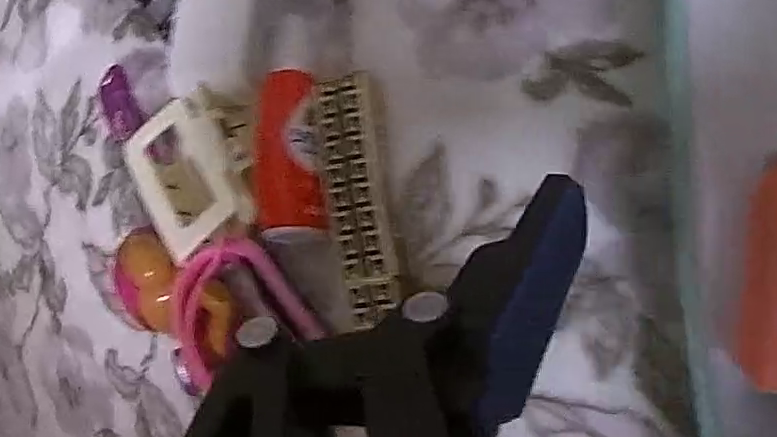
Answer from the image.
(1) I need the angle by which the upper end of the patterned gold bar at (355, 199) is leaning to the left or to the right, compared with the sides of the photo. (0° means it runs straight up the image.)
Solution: 11 degrees left
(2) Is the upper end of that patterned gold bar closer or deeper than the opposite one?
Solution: Deeper
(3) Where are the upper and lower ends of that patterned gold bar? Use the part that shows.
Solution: (337, 73) and (385, 322)
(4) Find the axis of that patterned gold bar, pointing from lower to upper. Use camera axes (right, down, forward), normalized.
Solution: [-0.19, -0.97, 0.17]
